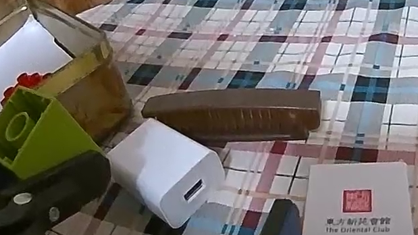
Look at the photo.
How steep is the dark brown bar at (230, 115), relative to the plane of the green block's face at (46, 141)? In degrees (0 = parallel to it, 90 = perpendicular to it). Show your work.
Ends: right (320, 117); left (142, 113)
Axis, left to right (right, down, forward): x=0.95, y=0.02, z=-0.30
Other normal: x=0.79, y=0.12, z=-0.60
Result: 70 deg

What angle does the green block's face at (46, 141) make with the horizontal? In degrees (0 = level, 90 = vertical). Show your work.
Normal (right, down, forward): x=0.79, y=0.12, z=-0.60
Up: x=-0.30, y=-0.74, z=-0.61
Result: 88 deg

